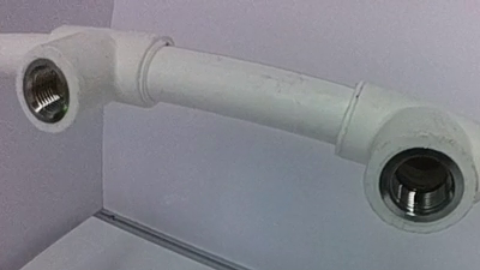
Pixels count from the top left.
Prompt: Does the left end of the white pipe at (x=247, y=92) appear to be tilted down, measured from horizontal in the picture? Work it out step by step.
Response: Ends: left (x=147, y=71); right (x=344, y=119)
Result: No

